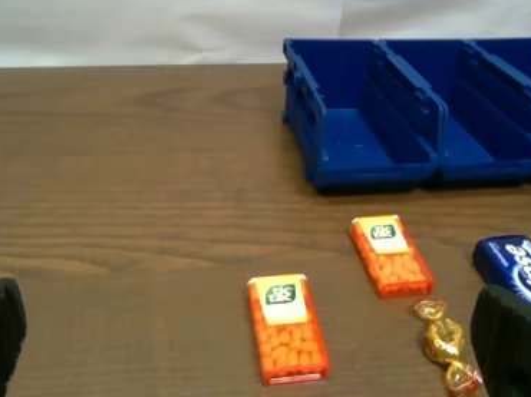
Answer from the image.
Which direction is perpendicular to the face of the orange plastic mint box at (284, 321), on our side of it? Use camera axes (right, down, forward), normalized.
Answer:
(0.02, -0.74, -0.68)
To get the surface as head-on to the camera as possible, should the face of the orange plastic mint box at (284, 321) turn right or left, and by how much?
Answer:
turn it 4° left
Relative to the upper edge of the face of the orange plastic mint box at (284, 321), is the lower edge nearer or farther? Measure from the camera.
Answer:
nearer
